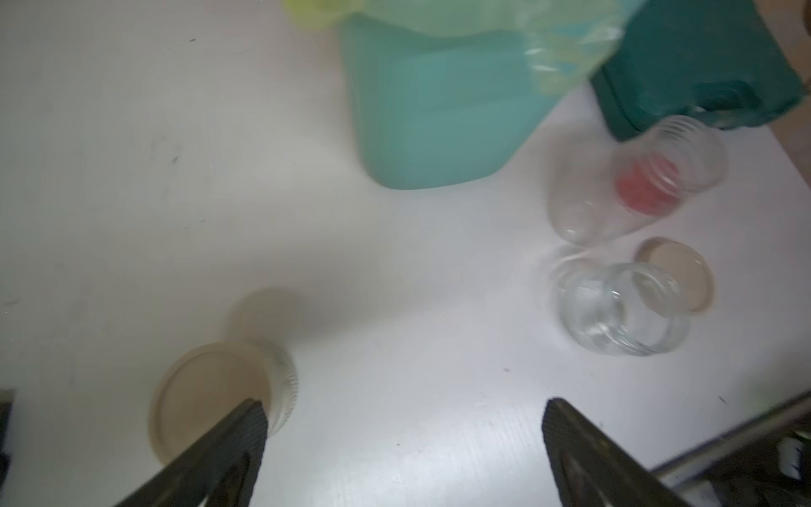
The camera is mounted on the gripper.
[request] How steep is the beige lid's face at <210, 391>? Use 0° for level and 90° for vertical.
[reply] 2 degrees
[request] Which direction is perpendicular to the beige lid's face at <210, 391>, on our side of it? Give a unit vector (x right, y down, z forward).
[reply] [0.13, -0.25, -0.96]
